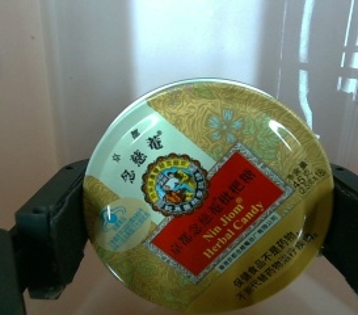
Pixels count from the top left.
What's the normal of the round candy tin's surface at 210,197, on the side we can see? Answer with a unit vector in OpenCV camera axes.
[0.02, 0.24, -0.97]

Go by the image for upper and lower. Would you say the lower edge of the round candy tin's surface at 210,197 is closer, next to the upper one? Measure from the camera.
No.

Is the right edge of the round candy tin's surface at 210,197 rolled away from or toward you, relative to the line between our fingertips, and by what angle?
0 degrees.

